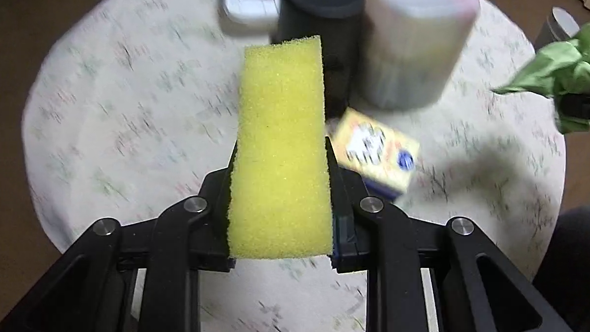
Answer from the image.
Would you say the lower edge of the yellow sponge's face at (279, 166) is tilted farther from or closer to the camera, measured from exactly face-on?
Closer to the camera
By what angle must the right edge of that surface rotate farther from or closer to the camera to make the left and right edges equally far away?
Turn it 11° farther from the camera
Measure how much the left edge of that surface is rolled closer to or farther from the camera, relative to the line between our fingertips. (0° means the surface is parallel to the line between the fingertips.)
11° farther from the camera
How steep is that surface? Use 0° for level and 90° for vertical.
16°
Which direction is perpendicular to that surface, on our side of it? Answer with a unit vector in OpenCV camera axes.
(-0.13, -0.25, -0.96)
